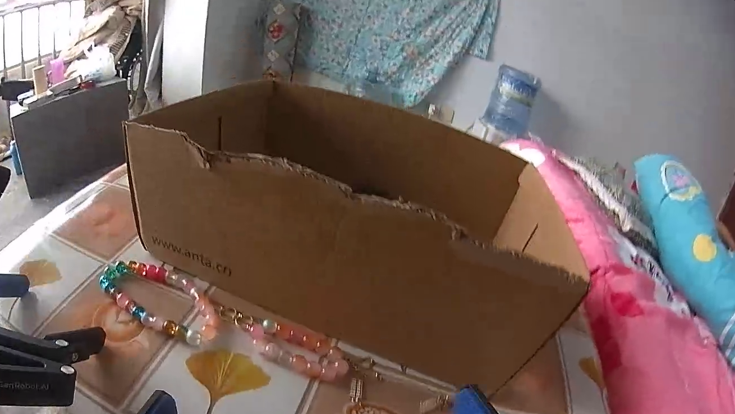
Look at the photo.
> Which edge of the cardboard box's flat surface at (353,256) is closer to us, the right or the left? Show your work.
Normal (right, down, forward): [-0.27, 0.42, -0.87]
Result: Right.
